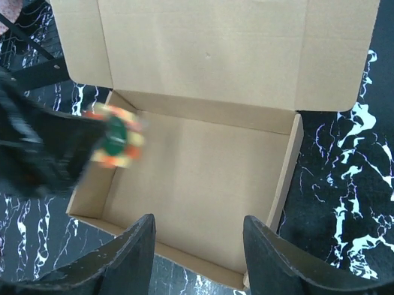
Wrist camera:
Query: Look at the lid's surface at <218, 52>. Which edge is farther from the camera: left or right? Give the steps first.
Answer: Normal (right, down, forward): (-0.51, 0.35, -0.78)
Result: The left edge
